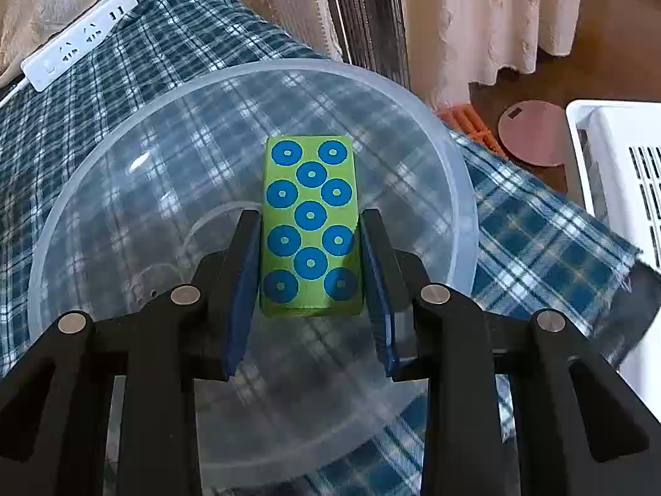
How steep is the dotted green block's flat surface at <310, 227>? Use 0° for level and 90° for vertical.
17°

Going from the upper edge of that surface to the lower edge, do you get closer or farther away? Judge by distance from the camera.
Closer

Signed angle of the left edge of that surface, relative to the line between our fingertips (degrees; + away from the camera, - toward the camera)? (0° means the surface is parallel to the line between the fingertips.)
1

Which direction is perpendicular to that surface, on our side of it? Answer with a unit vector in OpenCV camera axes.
x=0.02, y=-0.31, z=-0.95

